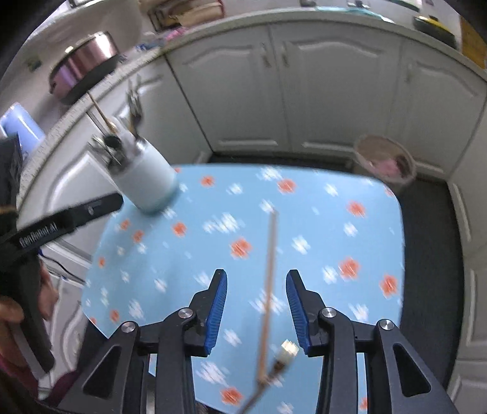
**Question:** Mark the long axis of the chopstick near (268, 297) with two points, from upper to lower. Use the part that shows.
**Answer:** (274, 209) and (259, 384)

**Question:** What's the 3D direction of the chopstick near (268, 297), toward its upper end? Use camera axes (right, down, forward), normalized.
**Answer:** [0.12, -0.84, 0.52]

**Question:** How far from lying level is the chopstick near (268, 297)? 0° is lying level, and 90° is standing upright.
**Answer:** 0°

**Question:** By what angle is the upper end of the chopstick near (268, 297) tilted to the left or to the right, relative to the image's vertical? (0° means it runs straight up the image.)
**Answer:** 5° right

